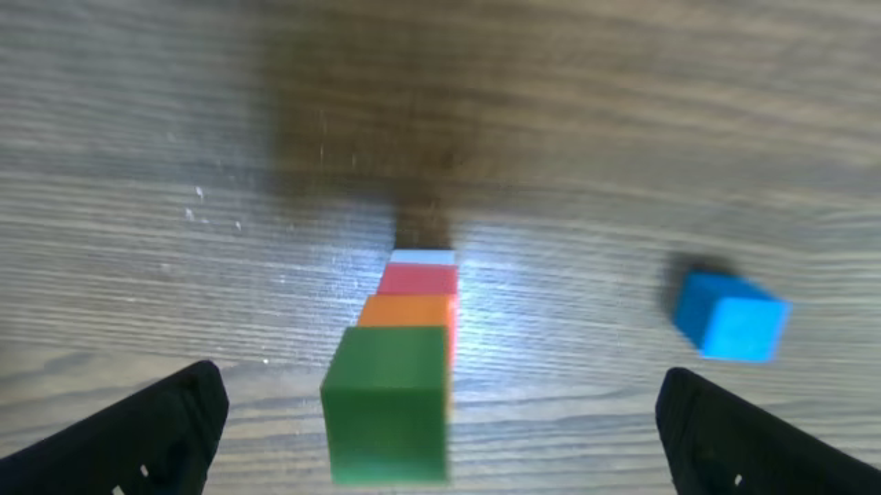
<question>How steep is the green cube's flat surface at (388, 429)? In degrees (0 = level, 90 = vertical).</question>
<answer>5°</answer>
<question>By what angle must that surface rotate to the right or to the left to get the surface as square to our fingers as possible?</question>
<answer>0°</answer>
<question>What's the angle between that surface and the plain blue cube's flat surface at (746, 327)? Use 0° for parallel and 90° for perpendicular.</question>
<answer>4°</answer>
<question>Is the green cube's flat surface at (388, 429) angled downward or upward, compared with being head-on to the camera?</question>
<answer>Downward</answer>
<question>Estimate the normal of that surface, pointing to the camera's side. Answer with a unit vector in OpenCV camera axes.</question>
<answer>x=-0.02, y=0.21, z=-0.98</answer>
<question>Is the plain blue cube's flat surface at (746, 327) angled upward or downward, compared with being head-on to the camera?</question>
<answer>Downward</answer>
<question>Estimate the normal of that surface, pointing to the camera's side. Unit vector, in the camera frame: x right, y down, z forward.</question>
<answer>x=-0.05, y=0.27, z=-0.96</answer>
